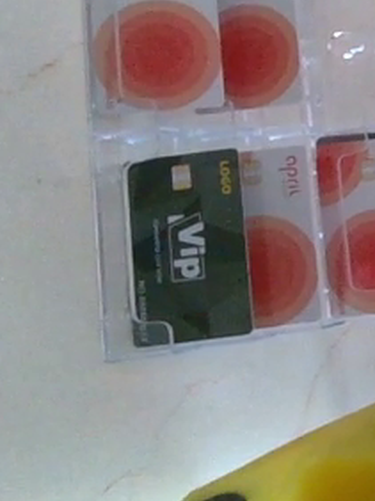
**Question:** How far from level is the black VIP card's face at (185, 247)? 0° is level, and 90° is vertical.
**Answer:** 69°

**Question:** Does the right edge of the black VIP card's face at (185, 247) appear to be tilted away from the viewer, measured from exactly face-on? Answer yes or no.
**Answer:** no

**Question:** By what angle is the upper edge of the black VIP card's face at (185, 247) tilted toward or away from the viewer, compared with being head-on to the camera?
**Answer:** away by 3°

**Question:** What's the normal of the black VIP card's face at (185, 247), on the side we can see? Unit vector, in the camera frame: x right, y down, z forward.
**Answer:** x=-0.31, y=-0.04, z=-0.95

